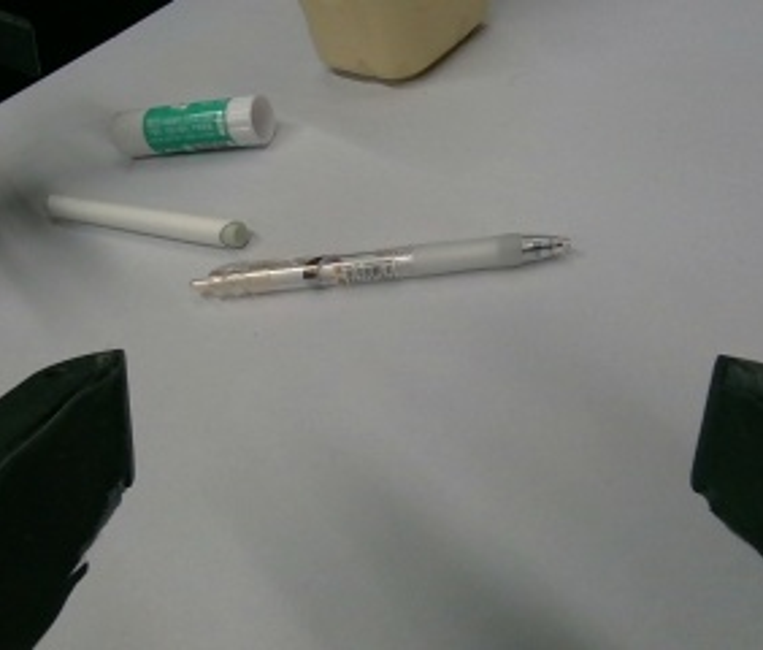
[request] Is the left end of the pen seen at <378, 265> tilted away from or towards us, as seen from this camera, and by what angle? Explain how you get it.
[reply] Ends: left <193, 287>; right <569, 243>
Axis, right to left (right, down, forward): (-0.96, 0.08, 0.28)
Result: away from us by 18 degrees
